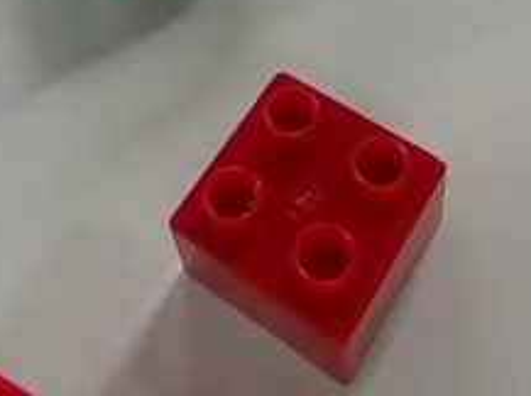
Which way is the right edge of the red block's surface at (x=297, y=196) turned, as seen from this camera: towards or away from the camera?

Towards

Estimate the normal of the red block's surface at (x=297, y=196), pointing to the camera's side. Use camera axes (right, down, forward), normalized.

[-0.18, -0.16, -0.97]

